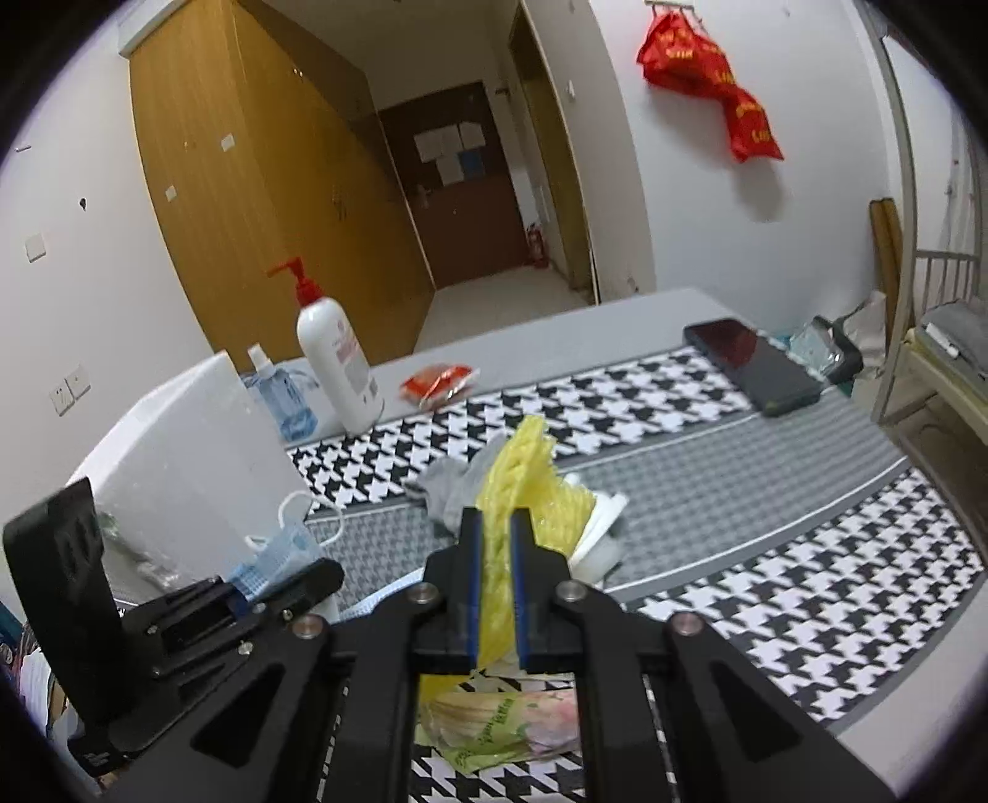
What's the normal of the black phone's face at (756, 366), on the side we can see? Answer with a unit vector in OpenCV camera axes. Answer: (-0.27, -0.80, -0.54)
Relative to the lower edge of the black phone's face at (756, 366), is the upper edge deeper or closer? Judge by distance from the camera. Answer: deeper
